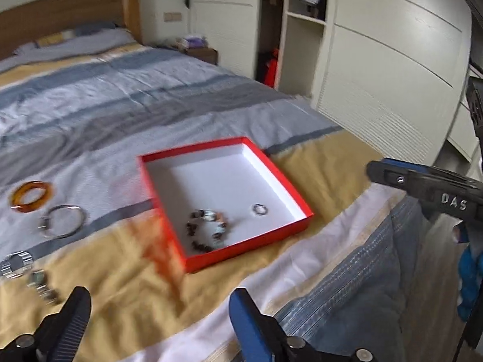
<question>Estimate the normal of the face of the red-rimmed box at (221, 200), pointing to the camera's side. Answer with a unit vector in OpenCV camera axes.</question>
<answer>(0.21, -0.74, -0.63)</answer>
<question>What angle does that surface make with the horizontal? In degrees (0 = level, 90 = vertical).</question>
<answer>2°</answer>
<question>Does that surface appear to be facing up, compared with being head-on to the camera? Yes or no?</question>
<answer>yes</answer>
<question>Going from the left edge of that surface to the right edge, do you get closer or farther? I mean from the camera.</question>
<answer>farther</answer>
